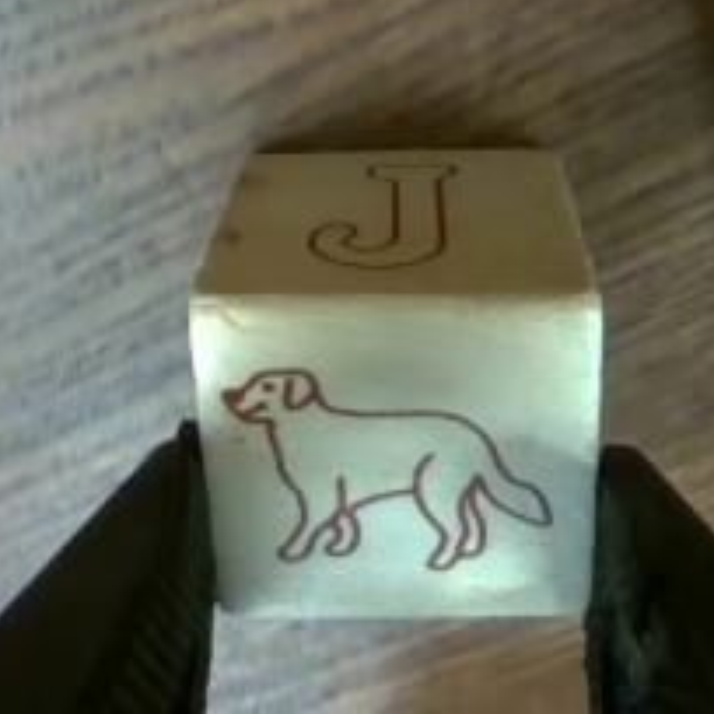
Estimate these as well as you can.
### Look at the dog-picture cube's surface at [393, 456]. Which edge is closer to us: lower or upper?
upper

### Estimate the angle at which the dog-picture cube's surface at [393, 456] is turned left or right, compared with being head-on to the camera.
left by 3°

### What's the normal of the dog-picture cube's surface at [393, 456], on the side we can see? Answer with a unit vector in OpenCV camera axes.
[-0.07, 0.49, -0.87]

